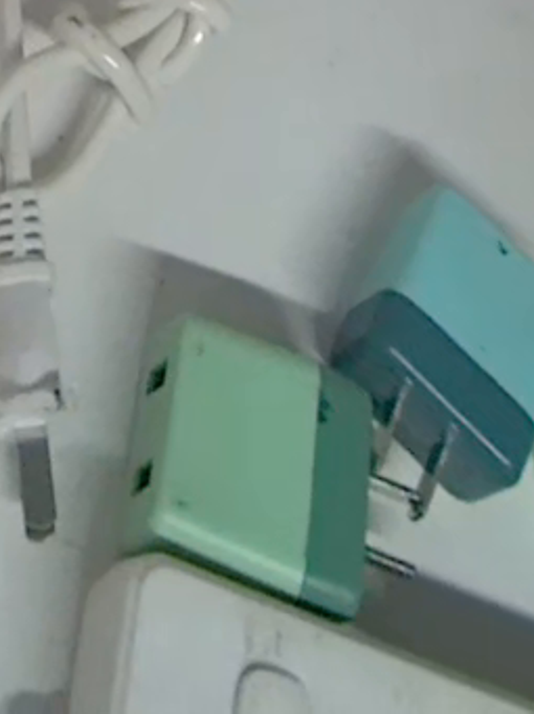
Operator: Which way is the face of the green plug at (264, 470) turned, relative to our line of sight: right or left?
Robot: right
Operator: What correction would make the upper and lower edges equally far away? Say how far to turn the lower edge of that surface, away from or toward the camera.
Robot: turn it away from the camera by 8 degrees
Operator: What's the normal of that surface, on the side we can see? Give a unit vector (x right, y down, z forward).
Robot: x=0.38, y=-0.19, z=-0.91
